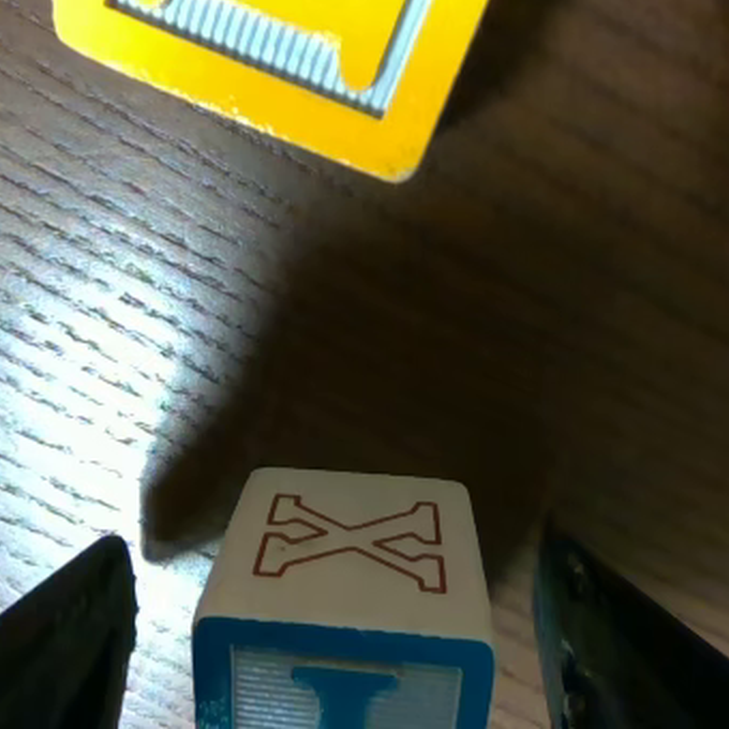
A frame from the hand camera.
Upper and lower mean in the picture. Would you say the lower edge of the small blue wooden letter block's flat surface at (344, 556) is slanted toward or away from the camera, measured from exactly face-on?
toward
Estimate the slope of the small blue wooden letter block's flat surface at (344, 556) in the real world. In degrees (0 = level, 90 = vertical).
89 deg
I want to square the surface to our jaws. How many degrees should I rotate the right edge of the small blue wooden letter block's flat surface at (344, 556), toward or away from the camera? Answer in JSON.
{"turn": "toward", "degrees": 2}
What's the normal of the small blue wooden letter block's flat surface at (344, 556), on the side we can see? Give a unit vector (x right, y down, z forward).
[0.06, -0.93, -0.37]
